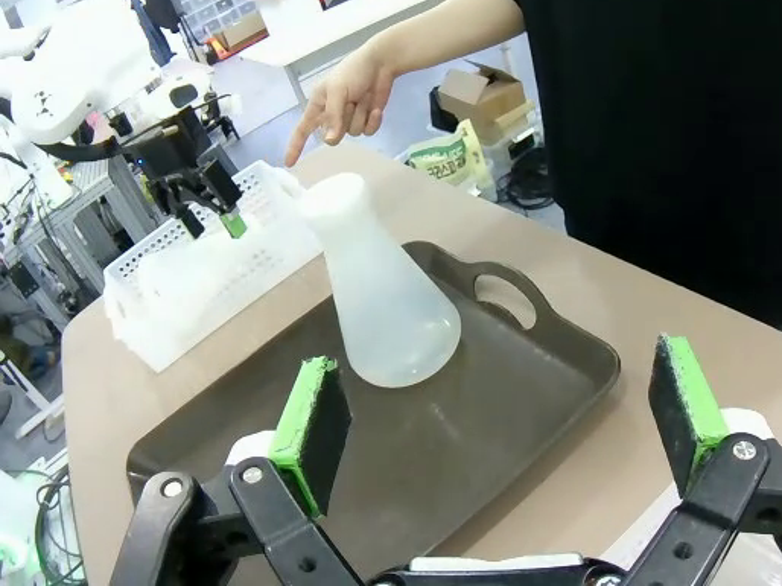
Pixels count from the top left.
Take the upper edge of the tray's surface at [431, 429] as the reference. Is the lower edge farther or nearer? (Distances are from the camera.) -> Nearer.
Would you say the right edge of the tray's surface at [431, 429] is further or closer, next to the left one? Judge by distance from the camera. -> Closer.
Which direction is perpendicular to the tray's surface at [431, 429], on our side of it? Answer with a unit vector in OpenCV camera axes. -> (-0.37, -0.69, -0.62)
